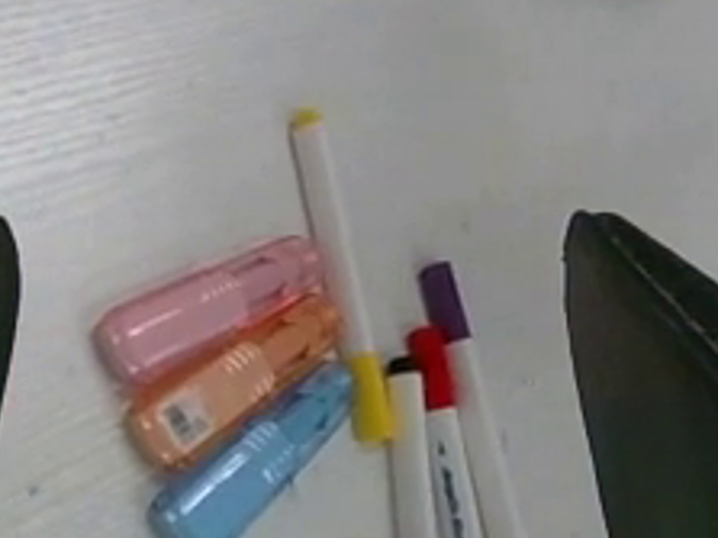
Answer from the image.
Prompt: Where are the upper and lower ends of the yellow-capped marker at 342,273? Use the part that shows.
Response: 301,109 and 384,443

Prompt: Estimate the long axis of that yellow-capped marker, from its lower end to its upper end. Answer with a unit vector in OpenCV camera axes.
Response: [-0.24, -0.96, 0.14]

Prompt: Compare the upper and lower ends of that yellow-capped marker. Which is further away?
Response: the upper end

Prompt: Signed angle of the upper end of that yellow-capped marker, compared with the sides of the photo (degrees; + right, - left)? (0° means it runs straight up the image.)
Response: -14

